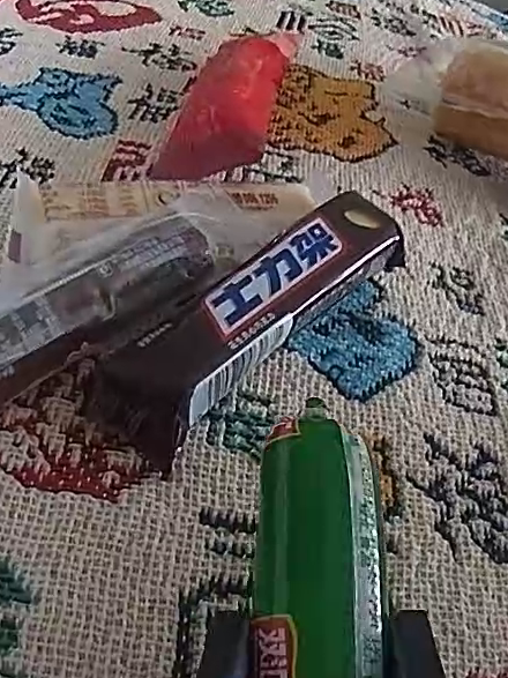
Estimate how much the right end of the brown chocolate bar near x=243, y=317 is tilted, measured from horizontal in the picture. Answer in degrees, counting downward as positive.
-39
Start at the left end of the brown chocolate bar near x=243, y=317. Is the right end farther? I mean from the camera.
Yes
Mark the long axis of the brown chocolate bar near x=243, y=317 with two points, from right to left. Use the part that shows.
x=384, y=208 and x=107, y=431
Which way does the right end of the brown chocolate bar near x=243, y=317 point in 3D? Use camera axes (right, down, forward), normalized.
[0.66, -0.55, 0.52]
